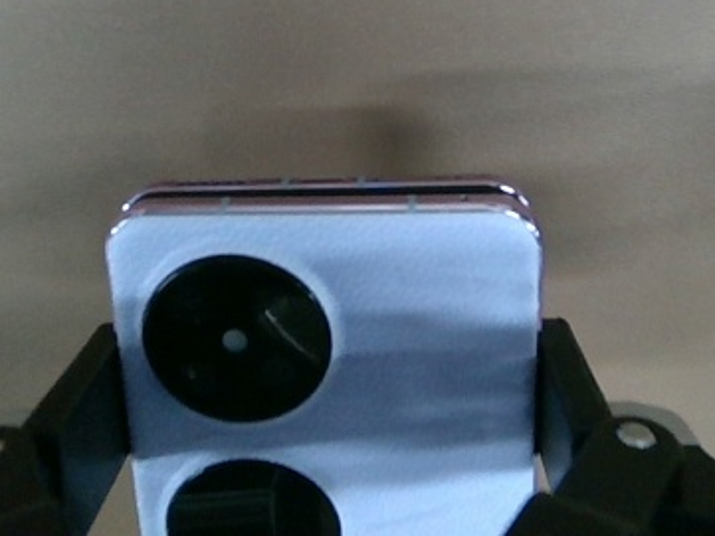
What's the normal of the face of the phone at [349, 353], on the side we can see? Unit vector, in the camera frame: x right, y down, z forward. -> (0.01, 0.44, -0.90)
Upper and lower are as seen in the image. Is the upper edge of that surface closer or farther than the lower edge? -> Closer.
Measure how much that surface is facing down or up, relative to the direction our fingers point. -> 5 degrees down.
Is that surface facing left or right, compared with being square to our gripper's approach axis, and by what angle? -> 2 degrees right.
